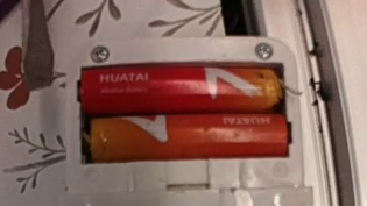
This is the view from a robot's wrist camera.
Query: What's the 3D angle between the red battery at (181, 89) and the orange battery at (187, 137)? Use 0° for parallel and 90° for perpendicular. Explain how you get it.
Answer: Ends: left (80, 91); right (282, 93)
Axis, right to left (right, down, forward): (-1.00, -0.01, -0.06)
Other ends: right (288, 137); left (85, 141)
Other axis, left to right: (1.00, -0.02, 0.04)
Result: 2°
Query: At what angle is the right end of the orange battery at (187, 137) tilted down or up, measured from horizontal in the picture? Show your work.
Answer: Ends: right (288, 137); left (85, 141)
Result: 1° up
